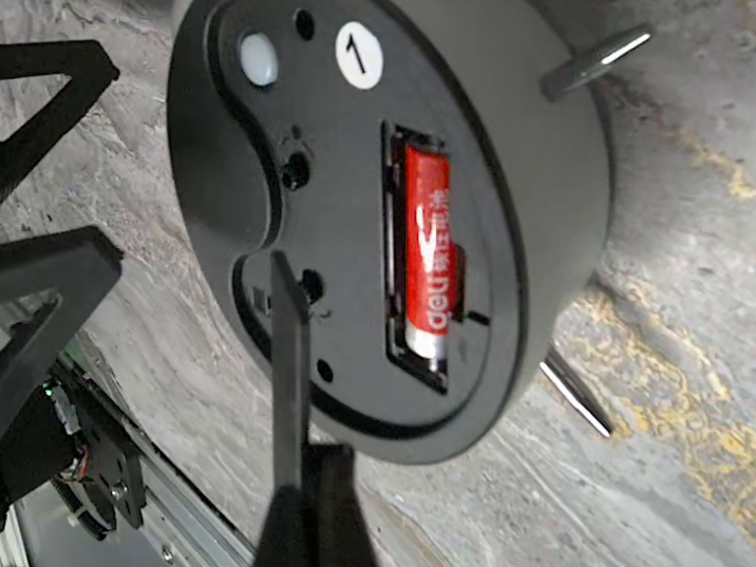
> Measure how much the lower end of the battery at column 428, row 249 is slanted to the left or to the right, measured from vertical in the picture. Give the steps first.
Ends: lower column 430, row 364; upper column 426, row 139
Result: 1 degree right.
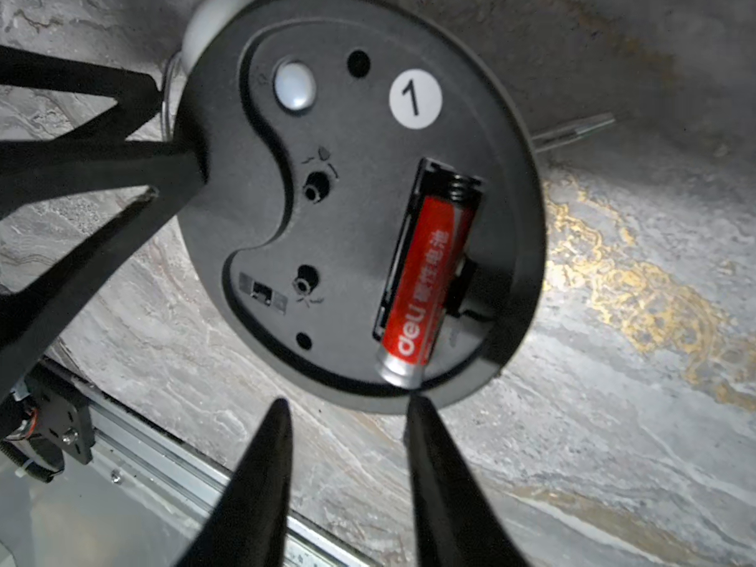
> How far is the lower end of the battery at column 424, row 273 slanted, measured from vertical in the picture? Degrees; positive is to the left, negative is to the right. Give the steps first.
Ends: lower column 394, row 385; upper column 452, row 169
Result: 15
